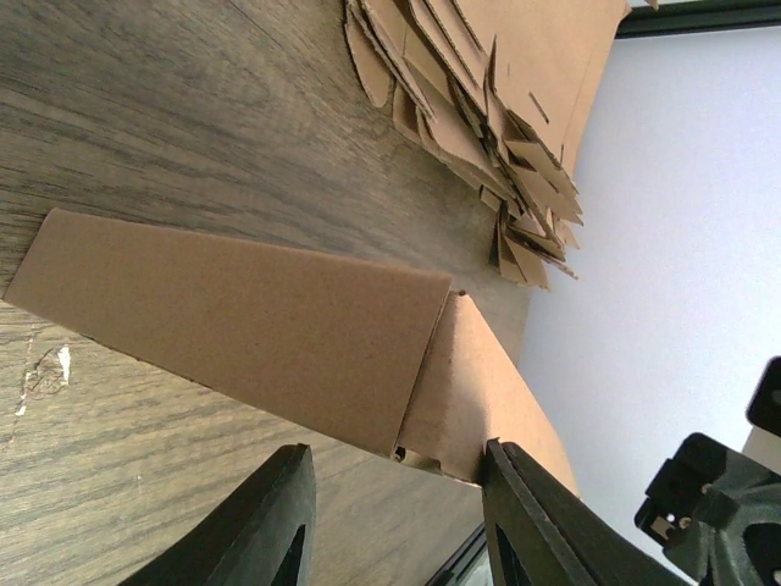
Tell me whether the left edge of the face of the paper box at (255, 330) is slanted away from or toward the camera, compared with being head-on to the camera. Away.
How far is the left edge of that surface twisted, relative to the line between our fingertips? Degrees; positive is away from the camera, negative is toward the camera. 23
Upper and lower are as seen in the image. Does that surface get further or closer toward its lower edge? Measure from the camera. Closer.
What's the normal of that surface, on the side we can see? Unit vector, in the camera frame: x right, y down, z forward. [-0.41, -0.34, -0.85]
